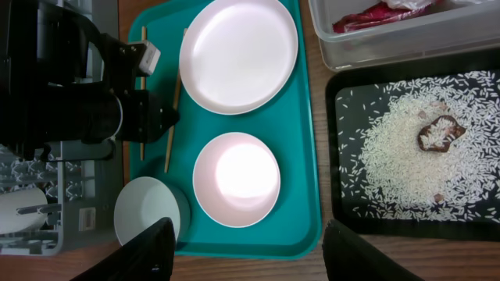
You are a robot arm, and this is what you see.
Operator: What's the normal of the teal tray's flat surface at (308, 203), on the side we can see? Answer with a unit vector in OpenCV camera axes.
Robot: x=-0.34, y=-0.08, z=-0.94
